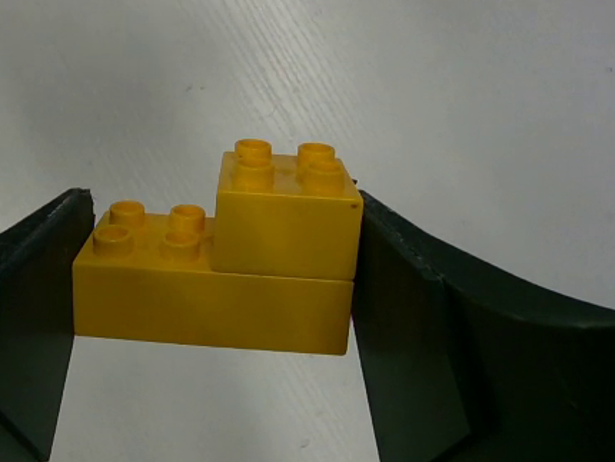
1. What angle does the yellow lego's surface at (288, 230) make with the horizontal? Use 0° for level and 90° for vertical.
24°
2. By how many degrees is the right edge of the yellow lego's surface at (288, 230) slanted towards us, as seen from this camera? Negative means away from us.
-4
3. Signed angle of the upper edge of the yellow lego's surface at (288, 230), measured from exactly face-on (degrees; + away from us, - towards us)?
-23
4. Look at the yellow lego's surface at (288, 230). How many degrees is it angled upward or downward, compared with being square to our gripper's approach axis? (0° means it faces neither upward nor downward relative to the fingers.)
37° up
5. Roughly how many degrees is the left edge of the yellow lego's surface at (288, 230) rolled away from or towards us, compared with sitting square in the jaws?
2° away
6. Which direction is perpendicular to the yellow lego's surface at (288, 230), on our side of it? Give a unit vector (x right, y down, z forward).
x=0.10, y=0.39, z=-0.92
